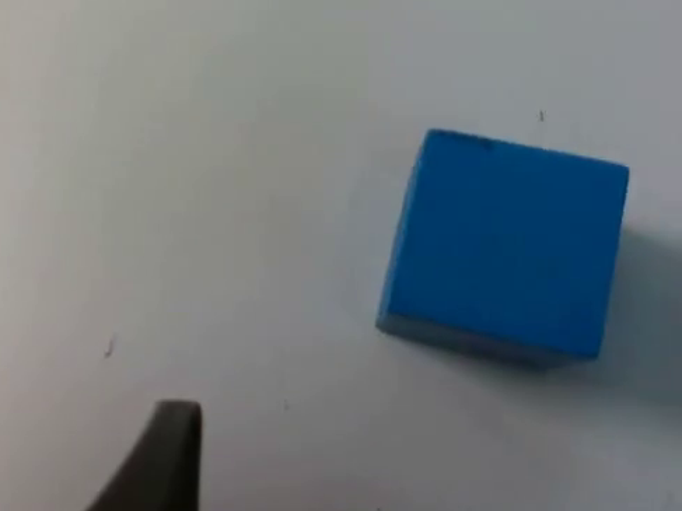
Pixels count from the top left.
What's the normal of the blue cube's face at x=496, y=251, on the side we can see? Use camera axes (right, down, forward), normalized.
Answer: [-0.02, -0.23, -0.97]
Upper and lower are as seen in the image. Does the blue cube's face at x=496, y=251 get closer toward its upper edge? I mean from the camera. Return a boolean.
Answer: false
